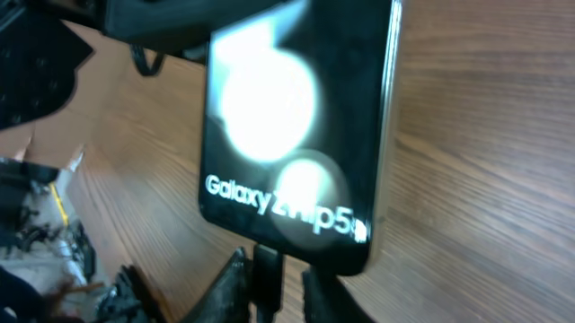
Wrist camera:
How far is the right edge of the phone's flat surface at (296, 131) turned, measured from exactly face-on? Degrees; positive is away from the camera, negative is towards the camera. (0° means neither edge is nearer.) -32
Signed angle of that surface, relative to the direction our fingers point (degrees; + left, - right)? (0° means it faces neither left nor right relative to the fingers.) 37
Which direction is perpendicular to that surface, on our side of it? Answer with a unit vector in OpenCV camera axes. [-0.56, 0.01, -0.83]
